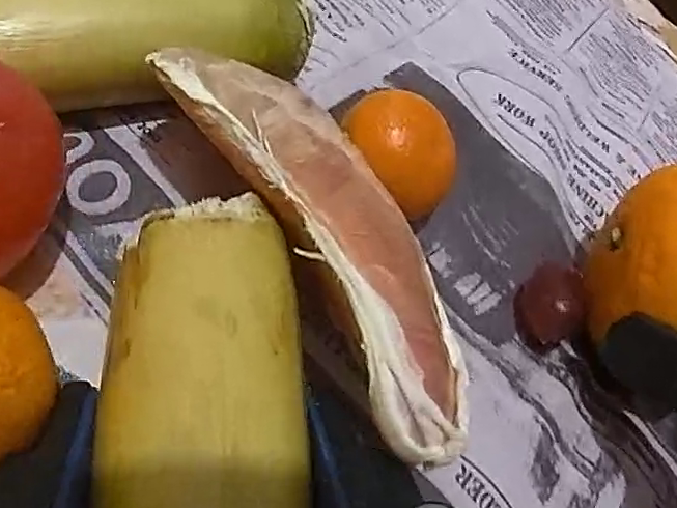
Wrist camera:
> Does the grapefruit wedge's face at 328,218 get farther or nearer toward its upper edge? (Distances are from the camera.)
farther
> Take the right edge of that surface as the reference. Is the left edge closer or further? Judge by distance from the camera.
closer
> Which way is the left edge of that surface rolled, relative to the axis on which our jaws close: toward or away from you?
toward me
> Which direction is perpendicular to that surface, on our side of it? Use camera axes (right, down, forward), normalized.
x=0.42, y=-0.56, z=-0.71
